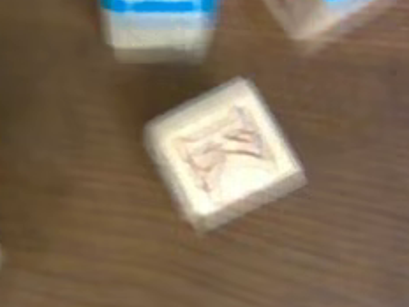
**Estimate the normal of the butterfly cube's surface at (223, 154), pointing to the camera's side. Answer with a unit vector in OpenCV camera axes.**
(0.10, -0.15, -0.98)

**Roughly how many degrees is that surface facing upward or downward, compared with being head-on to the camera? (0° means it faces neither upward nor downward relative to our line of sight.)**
upward by 8 deg

